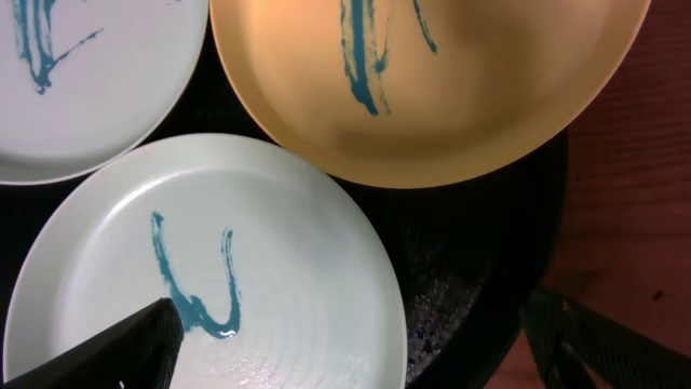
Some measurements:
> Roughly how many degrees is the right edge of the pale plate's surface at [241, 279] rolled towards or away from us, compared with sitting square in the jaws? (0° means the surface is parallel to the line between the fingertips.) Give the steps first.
Normal (right, down, forward): (-0.05, -0.03, -1.00)
Line between the fingertips: (1.00, 0.01, 0.00)
Result: towards us by 3°
